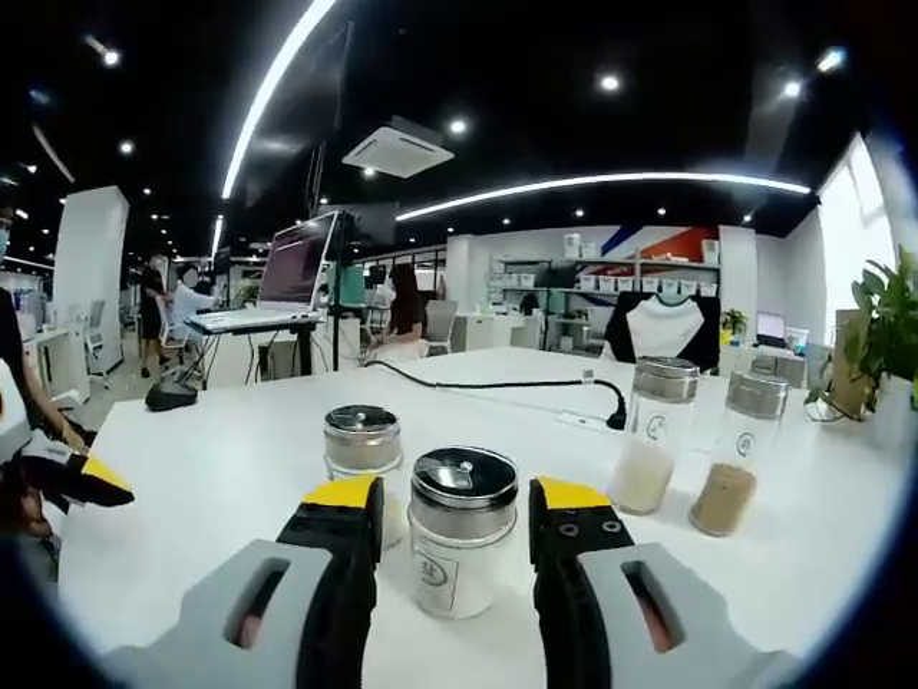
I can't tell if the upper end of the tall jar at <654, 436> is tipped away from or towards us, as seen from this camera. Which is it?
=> Towards us
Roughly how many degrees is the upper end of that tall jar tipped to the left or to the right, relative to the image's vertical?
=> 15° to the right
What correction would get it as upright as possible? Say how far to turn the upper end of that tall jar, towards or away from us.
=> Turn it 1° away from us
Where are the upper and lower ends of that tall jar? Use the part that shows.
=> <670, 357> and <629, 513>
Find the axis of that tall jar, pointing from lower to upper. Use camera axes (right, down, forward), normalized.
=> x=0.05, y=-0.99, z=-0.14
